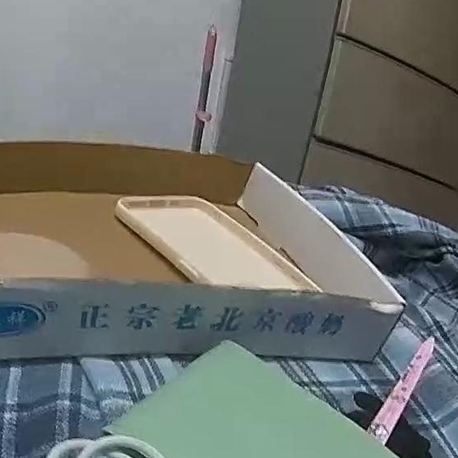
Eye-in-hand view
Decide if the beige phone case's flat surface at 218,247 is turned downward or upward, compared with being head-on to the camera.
upward
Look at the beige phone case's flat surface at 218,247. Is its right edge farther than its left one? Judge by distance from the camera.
yes
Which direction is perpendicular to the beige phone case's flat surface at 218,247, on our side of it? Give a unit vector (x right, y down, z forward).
(0.28, -0.89, -0.37)
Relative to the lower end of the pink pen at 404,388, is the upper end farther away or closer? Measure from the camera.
farther away
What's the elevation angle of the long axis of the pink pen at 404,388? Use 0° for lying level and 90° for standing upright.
23°
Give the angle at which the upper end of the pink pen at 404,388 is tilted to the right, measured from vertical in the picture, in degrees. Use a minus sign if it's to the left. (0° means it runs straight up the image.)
31
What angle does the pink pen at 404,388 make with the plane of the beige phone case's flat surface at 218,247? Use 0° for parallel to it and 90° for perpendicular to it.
23°
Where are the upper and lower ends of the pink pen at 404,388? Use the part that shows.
433,338 and 374,437
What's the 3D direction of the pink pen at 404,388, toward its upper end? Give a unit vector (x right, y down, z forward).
(0.56, -0.52, 0.64)
